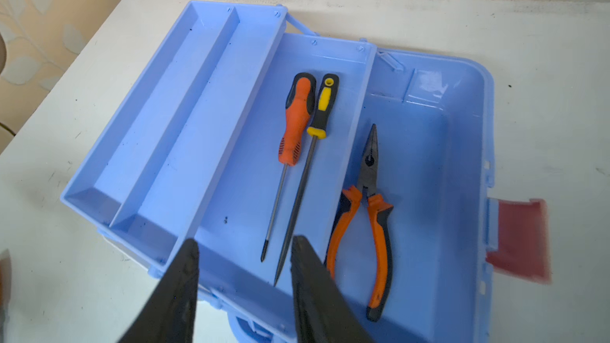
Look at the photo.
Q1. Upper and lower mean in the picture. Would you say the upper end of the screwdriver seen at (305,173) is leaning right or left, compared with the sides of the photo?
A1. right

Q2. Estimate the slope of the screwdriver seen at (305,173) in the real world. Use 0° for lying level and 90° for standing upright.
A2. 5 degrees

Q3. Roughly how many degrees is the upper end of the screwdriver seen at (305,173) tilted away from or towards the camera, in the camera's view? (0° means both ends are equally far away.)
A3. 12 degrees away from the camera

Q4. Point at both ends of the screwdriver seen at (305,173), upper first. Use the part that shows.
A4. (333,73) and (274,286)

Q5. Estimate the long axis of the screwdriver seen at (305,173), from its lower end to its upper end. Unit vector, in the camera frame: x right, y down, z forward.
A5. (0.30, -0.94, 0.19)

